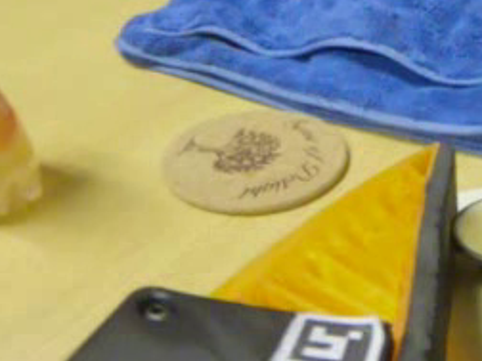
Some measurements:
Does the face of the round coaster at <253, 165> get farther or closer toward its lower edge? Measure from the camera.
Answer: closer
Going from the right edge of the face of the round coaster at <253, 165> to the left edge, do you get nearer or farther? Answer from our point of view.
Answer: farther
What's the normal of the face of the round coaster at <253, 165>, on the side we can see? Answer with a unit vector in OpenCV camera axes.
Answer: x=-0.24, y=-0.73, z=-0.64
